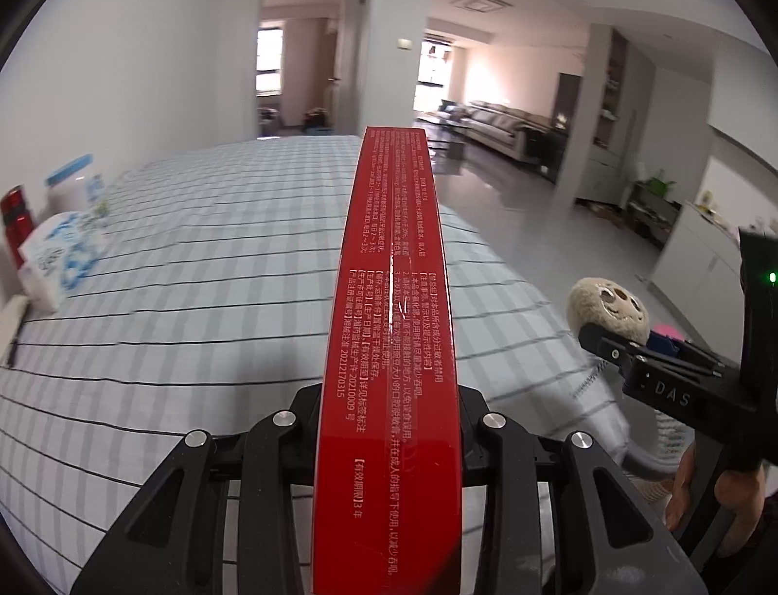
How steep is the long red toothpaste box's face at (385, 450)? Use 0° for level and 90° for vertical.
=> 12 degrees
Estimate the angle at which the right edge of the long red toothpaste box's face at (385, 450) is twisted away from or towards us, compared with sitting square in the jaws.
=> 0 degrees
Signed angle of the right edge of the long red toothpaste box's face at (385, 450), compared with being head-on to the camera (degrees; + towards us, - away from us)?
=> -1
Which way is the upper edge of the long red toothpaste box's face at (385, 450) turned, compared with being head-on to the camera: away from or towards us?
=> away
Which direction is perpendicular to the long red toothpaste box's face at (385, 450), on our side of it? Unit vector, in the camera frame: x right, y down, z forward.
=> [0.02, -0.62, -0.79]
